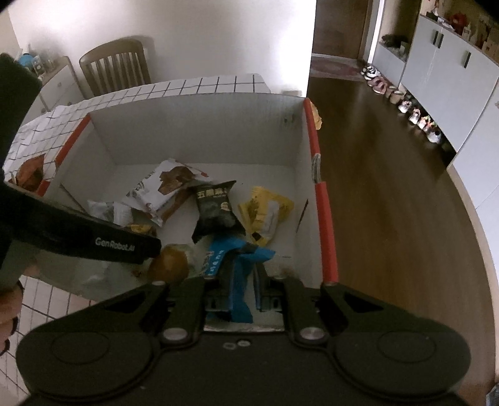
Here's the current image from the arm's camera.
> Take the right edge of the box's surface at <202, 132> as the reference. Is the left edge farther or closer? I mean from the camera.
farther
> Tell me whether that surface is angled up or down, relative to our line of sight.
down
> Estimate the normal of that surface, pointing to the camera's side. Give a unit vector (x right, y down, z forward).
(-0.07, 0.80, -0.60)
